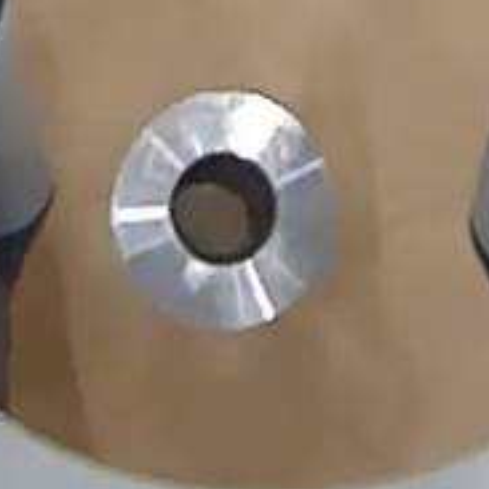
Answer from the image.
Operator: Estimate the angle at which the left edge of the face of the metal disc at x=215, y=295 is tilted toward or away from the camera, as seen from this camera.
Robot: 2 deg away from the camera
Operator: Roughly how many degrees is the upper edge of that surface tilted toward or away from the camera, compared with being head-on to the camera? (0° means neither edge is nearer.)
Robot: 9 deg toward the camera
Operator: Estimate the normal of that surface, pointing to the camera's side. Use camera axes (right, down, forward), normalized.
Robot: (-0.01, 0.13, -0.99)
